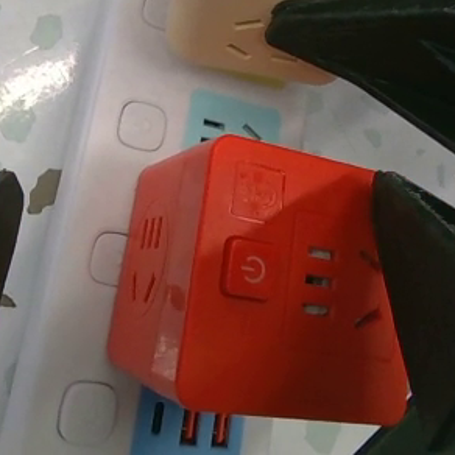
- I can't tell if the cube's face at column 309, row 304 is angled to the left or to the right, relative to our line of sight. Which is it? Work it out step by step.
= Normal (right, down, forward): (0.37, -0.04, -0.93)
Result: Right.
